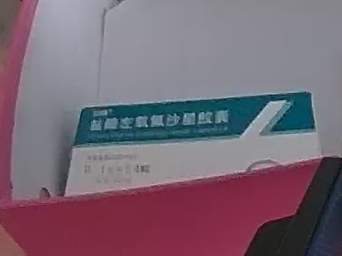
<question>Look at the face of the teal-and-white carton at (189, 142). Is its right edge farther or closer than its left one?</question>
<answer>closer</answer>
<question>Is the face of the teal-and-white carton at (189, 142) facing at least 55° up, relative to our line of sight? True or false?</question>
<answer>false</answer>
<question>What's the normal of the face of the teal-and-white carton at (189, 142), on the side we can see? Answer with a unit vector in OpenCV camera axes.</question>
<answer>[-0.21, -0.64, -0.74]</answer>
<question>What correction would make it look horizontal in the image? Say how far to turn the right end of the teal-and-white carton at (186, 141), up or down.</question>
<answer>turn it 7° down</answer>
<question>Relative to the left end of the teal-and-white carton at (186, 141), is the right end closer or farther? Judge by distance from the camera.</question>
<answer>closer</answer>
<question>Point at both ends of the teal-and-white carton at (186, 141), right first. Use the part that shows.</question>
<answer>(316, 124) and (58, 155)</answer>
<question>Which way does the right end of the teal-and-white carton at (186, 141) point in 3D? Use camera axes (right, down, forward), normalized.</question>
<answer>[0.98, -0.13, -0.17]</answer>
